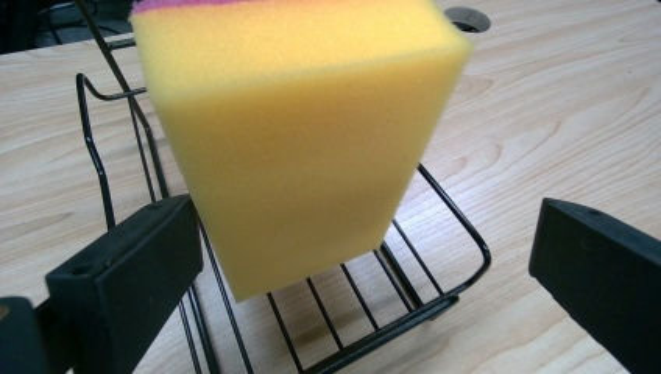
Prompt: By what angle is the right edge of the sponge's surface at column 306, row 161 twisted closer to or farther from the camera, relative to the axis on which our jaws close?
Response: farther by 18 deg

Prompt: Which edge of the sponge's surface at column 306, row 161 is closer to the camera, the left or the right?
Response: left

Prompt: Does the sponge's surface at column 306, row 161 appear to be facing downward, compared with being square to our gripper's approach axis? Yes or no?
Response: yes

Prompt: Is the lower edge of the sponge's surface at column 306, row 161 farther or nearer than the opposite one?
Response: farther

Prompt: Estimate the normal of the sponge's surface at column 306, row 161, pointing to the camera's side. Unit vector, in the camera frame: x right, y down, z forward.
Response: [0.30, 0.77, -0.56]

